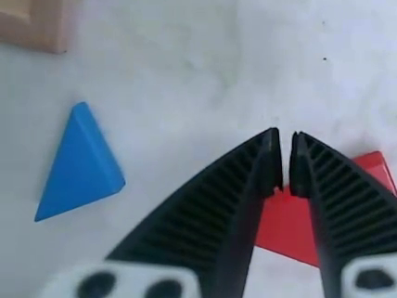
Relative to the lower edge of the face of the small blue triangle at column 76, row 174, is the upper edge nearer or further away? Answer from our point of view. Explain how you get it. Normal (right, down, forward): [-0.23, 0.37, -0.90]
Result: nearer
